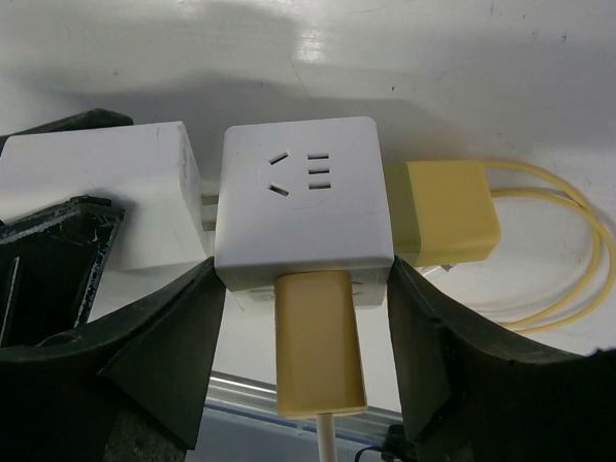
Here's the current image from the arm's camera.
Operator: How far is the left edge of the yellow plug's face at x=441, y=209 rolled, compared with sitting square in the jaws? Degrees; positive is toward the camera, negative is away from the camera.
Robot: 3
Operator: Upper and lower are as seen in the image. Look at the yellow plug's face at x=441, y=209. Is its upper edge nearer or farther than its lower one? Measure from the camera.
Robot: Farther
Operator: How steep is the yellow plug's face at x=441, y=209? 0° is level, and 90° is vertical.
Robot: 66 degrees
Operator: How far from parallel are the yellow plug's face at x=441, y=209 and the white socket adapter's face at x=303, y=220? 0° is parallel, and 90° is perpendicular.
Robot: 7 degrees
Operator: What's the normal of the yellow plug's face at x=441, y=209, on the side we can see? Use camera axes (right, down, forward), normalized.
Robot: (0.01, -0.38, -0.92)
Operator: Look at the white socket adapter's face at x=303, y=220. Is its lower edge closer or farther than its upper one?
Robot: Closer
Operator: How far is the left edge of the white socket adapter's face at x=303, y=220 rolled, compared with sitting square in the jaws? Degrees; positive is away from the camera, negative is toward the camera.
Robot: 2
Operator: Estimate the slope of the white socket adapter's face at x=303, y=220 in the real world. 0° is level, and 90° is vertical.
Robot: 71 degrees
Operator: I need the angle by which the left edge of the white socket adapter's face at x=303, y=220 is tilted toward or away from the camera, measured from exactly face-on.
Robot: 5 degrees away
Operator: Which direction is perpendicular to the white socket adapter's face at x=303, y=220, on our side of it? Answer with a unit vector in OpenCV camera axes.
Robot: (-0.07, -0.47, -0.88)
